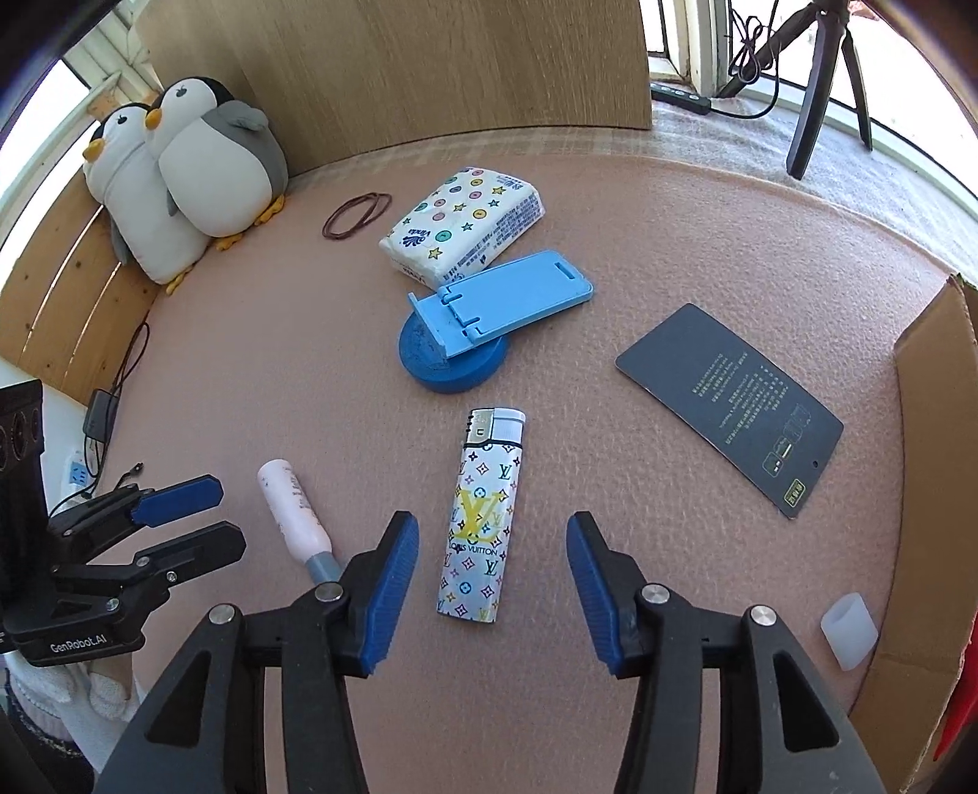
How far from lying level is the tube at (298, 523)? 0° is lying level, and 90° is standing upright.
8 degrees.
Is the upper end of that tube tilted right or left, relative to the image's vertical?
Left.
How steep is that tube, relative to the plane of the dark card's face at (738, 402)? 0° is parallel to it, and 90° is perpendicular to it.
8 degrees.
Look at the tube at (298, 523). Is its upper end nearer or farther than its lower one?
Farther.
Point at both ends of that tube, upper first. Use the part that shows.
(270, 460) and (330, 583)
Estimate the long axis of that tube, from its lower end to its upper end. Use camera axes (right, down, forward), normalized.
[-0.58, -0.74, 0.35]
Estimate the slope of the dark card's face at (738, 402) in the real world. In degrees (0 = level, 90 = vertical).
0 degrees.
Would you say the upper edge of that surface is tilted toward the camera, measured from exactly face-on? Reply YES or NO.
NO
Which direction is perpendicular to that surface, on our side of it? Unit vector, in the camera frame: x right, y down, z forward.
[-0.28, -0.38, -0.88]
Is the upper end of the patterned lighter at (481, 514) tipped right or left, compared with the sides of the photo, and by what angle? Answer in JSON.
{"direction": "right", "degrees": 8}
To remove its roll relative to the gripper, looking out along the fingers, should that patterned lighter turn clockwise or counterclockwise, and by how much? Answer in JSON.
{"turn": "counterclockwise", "degrees": 9}
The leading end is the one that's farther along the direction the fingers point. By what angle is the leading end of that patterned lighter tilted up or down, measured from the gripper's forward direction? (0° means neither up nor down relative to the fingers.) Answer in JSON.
{"direction": "up", "degrees": 60}
